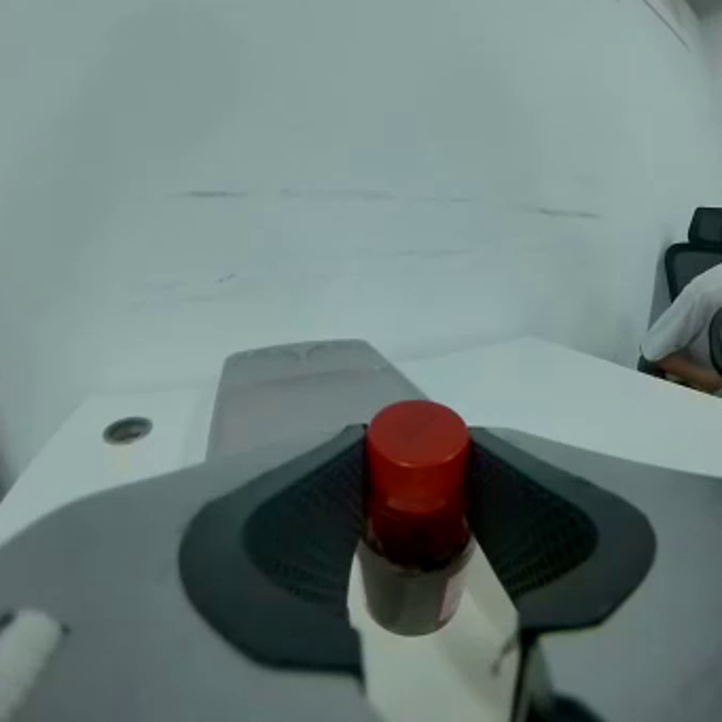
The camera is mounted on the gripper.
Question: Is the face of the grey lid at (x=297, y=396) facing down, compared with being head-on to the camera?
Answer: No.

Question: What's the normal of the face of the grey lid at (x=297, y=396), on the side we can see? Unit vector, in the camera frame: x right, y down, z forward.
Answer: x=-0.03, y=-0.92, z=-0.39

